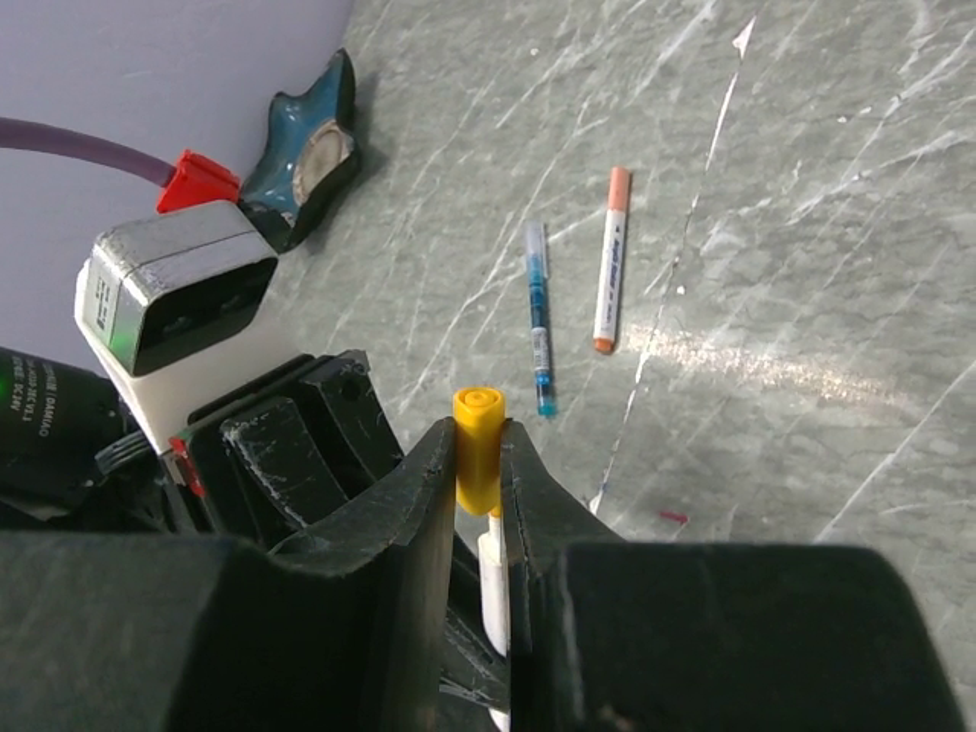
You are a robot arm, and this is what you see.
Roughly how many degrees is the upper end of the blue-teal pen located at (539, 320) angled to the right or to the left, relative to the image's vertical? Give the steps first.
Ends: upper (534, 221); lower (545, 417)
Result: To the left by 3 degrees
